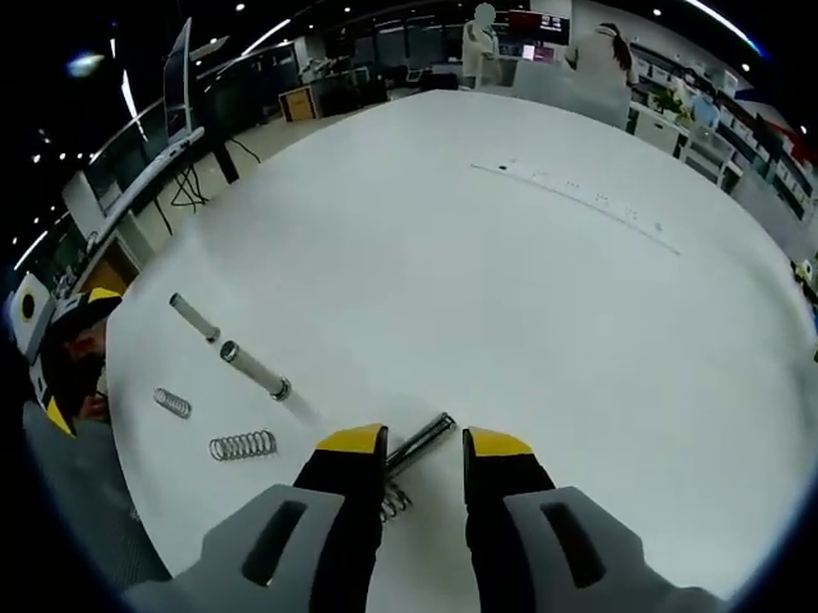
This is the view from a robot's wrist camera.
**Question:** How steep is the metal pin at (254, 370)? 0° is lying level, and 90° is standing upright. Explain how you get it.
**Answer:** Ends: left (222, 345); right (288, 394)
Axis, right to left (right, down, forward): [-0.11, -0.58, -0.81]
Up: [-0.13, -0.58, -0.80]
Result: 89 degrees

